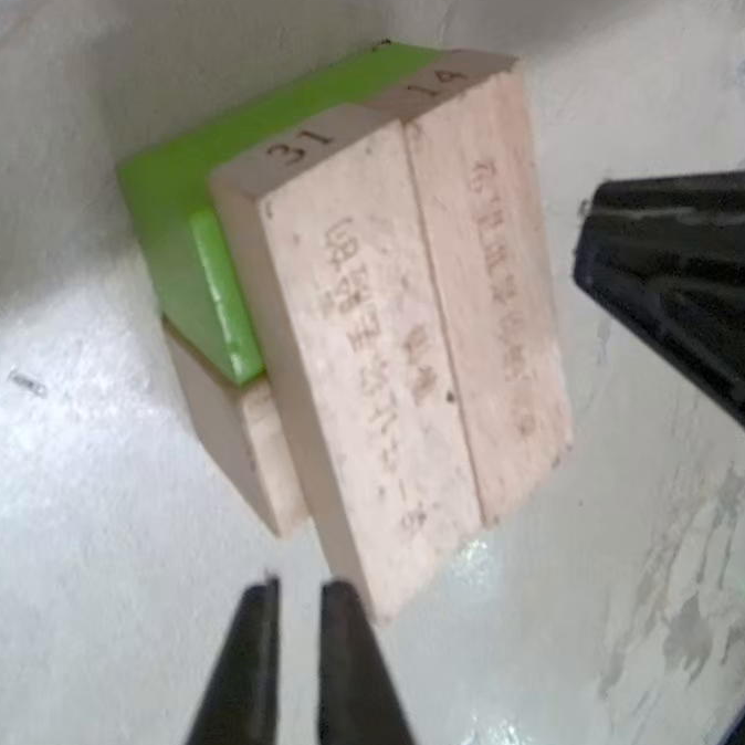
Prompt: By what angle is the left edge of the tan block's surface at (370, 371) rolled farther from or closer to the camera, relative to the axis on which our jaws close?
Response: closer by 33°

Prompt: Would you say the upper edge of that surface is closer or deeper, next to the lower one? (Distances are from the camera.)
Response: closer

